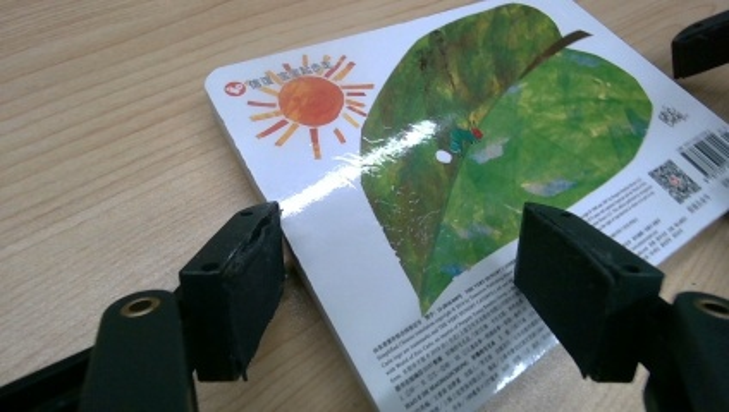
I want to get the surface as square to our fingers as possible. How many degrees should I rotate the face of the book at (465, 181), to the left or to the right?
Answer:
Turn it left by 10 degrees
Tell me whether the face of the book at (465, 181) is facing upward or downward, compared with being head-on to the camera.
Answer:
Up
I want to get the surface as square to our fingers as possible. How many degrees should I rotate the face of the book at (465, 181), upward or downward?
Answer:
Turn it down by 45 degrees
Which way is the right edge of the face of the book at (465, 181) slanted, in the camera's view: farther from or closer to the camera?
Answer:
Farther
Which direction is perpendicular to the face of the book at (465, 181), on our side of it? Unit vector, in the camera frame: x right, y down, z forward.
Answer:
(0.12, -0.45, -0.88)
